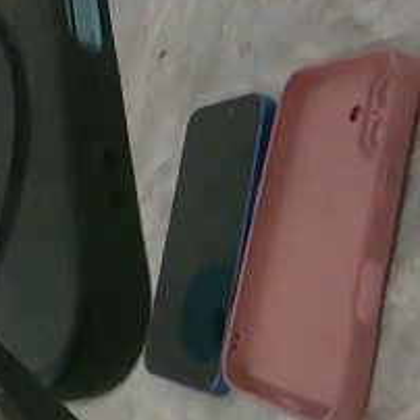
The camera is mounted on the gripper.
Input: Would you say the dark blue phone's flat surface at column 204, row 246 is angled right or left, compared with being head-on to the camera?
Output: left
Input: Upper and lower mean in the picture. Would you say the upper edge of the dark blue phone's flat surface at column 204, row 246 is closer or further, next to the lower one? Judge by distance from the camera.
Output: further
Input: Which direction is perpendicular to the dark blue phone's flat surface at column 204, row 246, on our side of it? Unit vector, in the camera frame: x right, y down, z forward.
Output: (-0.84, -0.24, -0.49)
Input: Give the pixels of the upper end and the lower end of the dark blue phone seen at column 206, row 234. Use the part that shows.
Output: column 230, row 90 and column 180, row 384
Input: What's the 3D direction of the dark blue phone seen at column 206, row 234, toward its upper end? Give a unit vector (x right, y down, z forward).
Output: (0.18, -0.97, 0.16)
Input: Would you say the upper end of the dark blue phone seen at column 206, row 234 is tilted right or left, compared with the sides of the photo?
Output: right
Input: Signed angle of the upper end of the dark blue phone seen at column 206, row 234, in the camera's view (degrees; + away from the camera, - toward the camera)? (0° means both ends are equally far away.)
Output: 8
